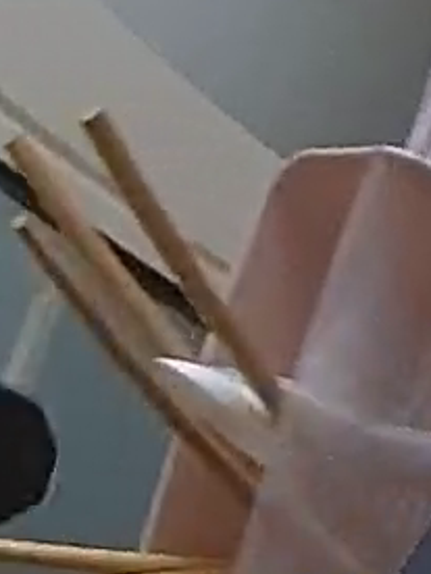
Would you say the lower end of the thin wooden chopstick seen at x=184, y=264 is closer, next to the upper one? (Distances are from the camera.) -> No
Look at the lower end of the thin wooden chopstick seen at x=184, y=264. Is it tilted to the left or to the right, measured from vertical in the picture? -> Right
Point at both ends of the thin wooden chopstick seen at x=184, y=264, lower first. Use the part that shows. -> x=284, y=409 and x=92, y=113
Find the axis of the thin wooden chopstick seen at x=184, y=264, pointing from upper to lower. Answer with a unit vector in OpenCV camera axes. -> x=0.53, y=0.76, z=0.38
